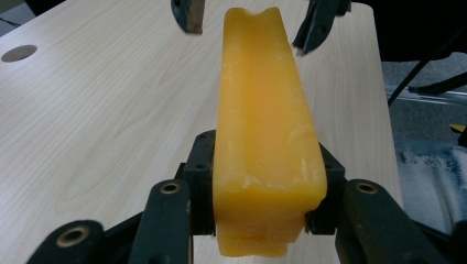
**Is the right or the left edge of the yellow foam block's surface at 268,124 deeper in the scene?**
the right edge

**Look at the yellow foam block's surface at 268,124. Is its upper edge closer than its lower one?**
nope

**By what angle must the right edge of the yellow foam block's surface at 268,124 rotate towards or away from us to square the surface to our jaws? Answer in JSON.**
{"turn": "towards", "degrees": 4}

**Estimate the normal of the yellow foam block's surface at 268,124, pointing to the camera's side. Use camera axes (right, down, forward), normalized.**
x=0.08, y=-0.65, z=-0.75

